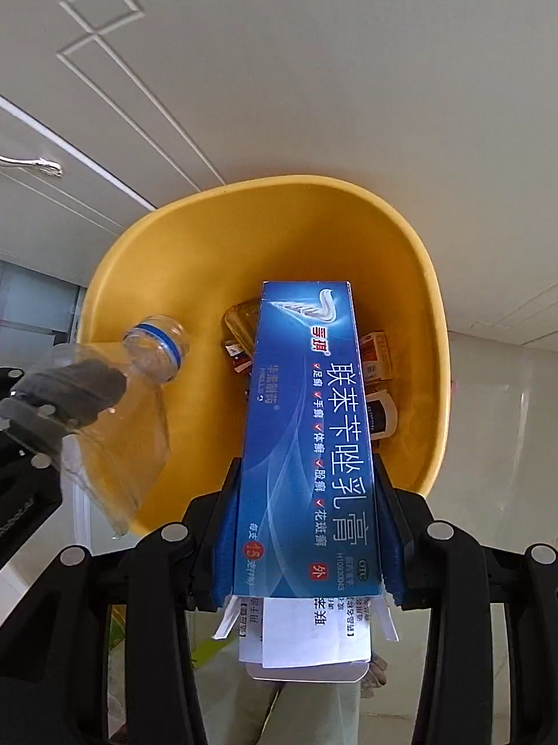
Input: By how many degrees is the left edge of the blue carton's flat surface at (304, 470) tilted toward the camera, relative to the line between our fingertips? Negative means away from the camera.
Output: 2
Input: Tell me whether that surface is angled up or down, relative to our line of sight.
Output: Up.
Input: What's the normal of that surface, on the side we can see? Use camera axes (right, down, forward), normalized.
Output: (-0.03, -0.64, -0.76)
